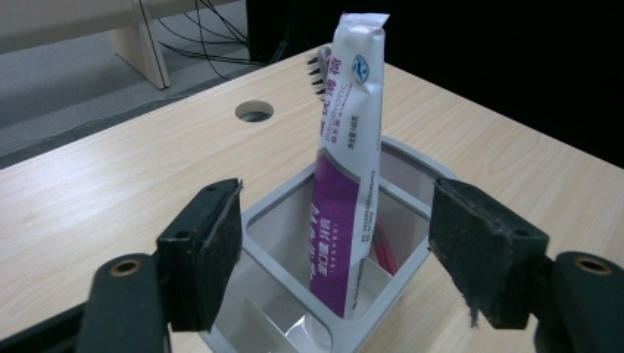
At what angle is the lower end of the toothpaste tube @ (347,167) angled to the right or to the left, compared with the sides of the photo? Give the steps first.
Ends: lower (331,315); upper (363,13)
Result: 6° to the left.

